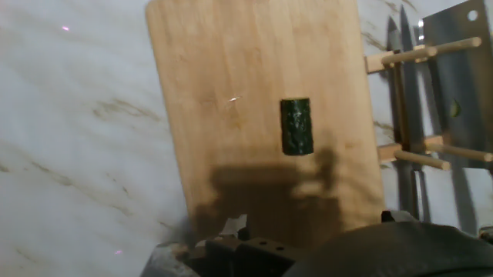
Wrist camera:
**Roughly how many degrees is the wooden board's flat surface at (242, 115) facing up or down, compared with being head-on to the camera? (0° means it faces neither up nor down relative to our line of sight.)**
2° down

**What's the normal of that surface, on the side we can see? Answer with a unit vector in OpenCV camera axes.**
[0.08, 0.10, -0.99]

